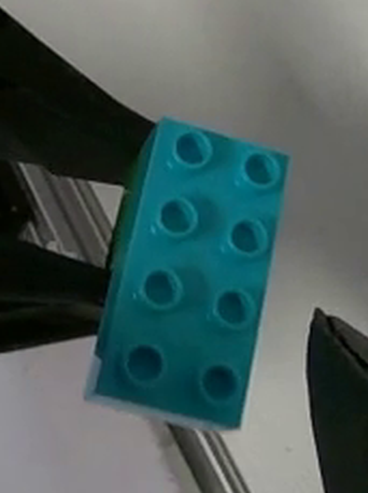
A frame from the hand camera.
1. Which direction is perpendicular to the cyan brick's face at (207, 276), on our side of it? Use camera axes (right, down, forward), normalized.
(0.17, -0.22, -0.96)
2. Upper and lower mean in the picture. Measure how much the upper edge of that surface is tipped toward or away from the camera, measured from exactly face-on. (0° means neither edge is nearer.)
Away from the camera by 11°
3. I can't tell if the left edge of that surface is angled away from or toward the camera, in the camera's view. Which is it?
Toward the camera
